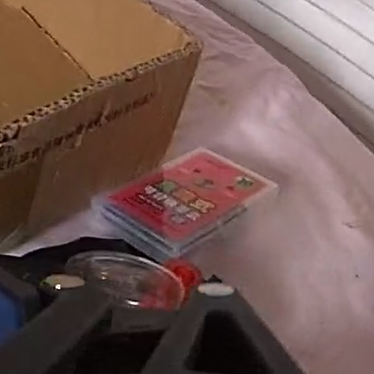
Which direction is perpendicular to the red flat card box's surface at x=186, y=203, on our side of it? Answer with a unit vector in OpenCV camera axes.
(0.20, -0.86, -0.46)
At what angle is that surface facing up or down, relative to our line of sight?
61° up.
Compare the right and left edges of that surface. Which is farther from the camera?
The right edge.
